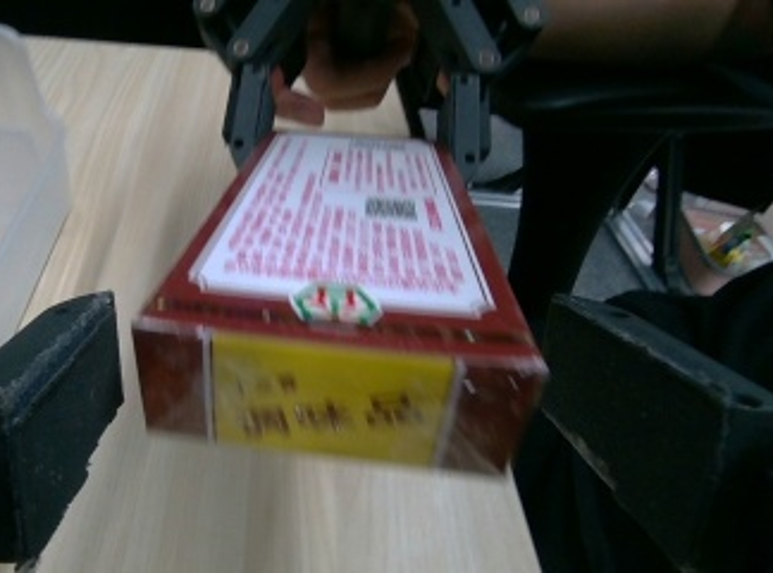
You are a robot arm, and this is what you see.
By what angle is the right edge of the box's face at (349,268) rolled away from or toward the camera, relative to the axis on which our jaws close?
0 degrees
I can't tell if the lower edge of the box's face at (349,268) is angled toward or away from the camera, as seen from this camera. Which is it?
toward the camera
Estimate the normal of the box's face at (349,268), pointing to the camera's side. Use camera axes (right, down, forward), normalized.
x=0.10, y=-0.84, z=-0.53
